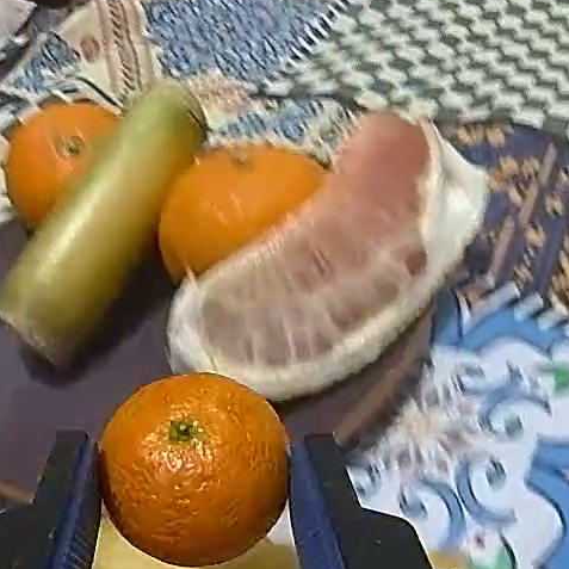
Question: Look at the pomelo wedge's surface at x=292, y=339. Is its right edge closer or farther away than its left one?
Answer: Farther away

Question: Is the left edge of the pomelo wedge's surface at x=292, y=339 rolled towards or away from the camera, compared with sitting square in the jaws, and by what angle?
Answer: Towards by 4 deg

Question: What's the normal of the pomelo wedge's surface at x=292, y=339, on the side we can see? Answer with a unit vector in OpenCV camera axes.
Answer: (0.20, -0.13, -0.97)

